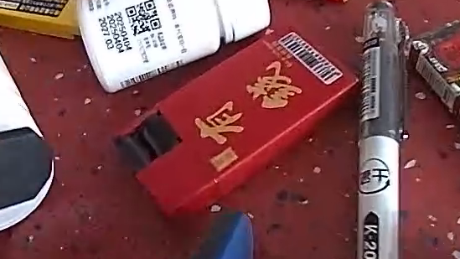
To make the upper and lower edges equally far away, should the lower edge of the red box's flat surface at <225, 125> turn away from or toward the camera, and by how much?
Turn it away from the camera by 34°.
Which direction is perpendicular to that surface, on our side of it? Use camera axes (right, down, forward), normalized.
(-0.16, -0.54, -0.82)
